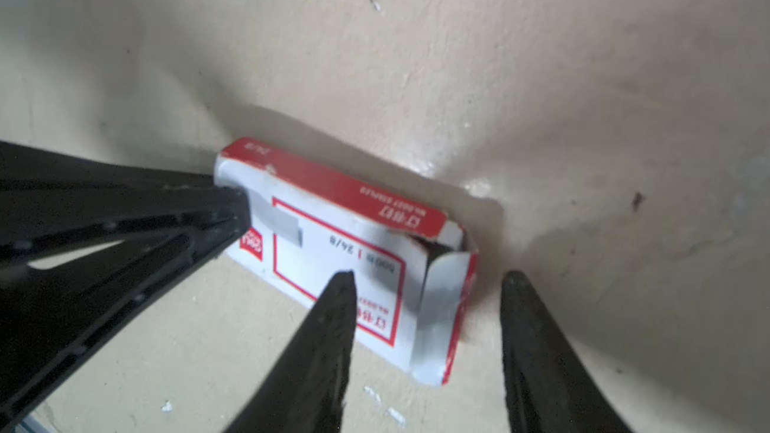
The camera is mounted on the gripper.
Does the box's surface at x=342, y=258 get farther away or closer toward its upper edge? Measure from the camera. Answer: closer
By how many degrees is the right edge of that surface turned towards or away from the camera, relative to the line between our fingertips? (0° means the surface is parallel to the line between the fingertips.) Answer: 25 degrees towards
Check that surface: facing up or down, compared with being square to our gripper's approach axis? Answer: up
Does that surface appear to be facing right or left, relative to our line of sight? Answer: left
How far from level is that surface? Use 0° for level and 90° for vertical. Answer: 3 degrees
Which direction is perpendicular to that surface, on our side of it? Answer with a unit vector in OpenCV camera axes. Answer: [-0.51, 0.47, -0.72]
